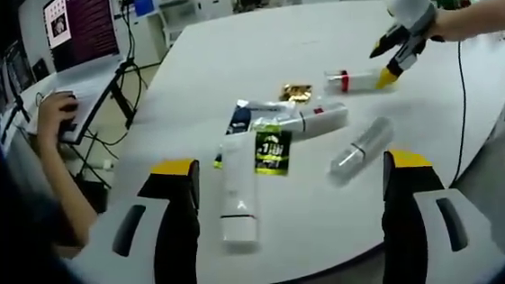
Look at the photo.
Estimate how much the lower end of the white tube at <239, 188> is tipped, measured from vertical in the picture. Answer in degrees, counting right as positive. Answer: 1
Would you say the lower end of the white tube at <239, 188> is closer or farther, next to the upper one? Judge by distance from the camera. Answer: Closer.
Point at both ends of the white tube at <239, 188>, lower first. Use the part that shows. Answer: <242, 242> and <239, 132>
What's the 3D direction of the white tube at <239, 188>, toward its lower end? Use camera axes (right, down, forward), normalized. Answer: x=0.03, y=0.73, z=-0.68
